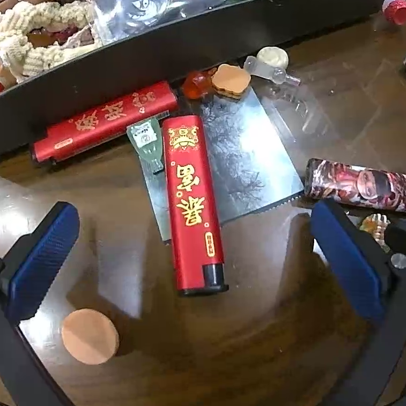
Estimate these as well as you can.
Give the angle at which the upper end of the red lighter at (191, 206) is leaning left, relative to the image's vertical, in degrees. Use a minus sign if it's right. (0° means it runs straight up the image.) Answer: 8
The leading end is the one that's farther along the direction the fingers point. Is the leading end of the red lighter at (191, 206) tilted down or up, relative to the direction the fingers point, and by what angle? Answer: up by 42°
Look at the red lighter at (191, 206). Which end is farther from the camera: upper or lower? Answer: upper
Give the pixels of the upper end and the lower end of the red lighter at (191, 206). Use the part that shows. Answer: (178, 116) and (204, 294)
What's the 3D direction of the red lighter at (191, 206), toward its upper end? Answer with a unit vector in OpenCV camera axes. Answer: x=-0.15, y=-0.95, z=0.26
